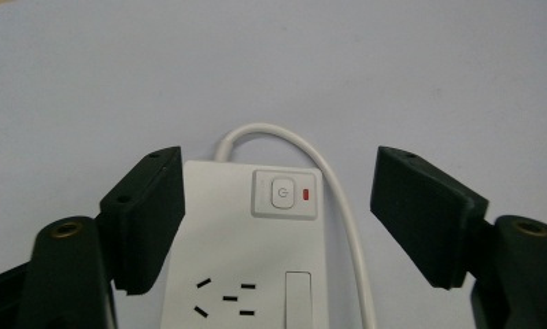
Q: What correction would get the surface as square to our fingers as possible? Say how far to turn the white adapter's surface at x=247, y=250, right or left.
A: turn it left by 4 degrees
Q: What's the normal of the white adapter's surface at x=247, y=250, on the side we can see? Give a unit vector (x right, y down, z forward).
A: (0.10, -0.38, -0.92)
